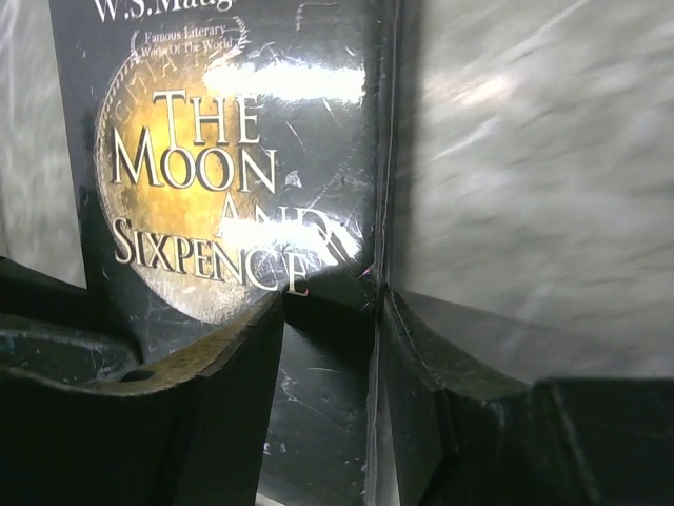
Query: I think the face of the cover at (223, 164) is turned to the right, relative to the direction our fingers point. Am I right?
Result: Nope.
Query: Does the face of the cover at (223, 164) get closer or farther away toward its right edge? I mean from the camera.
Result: Closer.
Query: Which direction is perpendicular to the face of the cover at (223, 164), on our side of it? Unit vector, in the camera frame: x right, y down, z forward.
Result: (-0.44, 0.23, -0.87)
